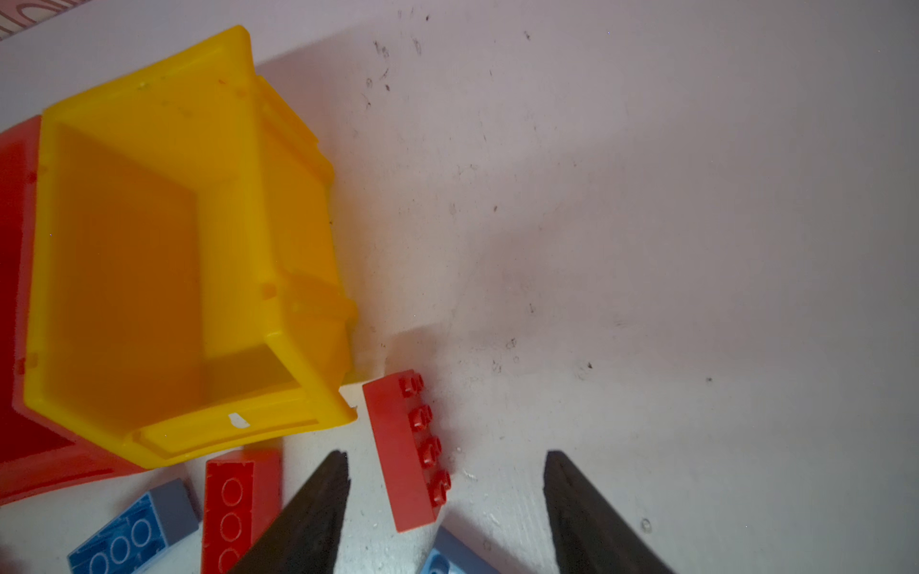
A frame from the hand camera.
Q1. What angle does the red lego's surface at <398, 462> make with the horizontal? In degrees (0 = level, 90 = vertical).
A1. 0 degrees

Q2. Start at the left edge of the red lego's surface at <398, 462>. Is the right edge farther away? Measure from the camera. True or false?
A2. false

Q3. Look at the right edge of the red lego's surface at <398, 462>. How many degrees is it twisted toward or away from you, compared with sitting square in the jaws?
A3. toward by 11 degrees

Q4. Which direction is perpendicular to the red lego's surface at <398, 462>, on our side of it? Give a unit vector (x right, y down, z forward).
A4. [-0.14, -0.16, -0.98]

